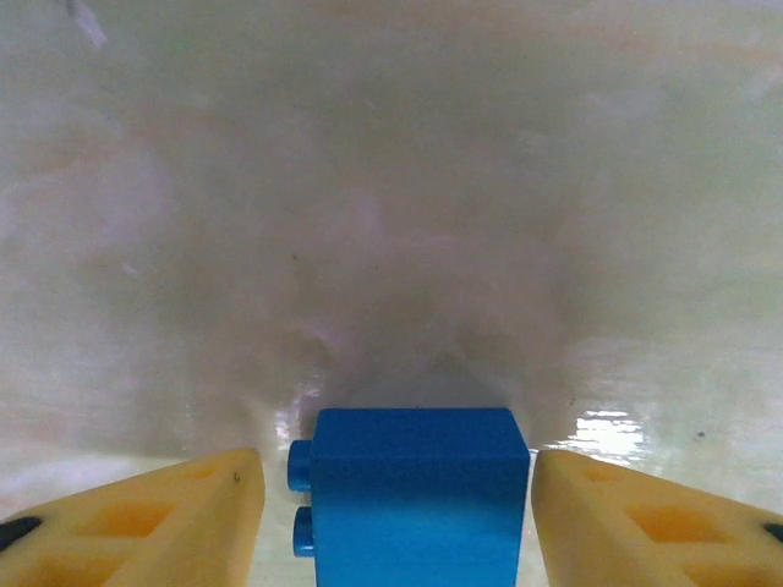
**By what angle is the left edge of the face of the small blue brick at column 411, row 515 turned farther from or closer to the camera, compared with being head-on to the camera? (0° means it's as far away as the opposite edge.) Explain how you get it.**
Normal (right, down, forward): x=0.00, y=0.27, z=-0.96
Result: 2° closer to the camera

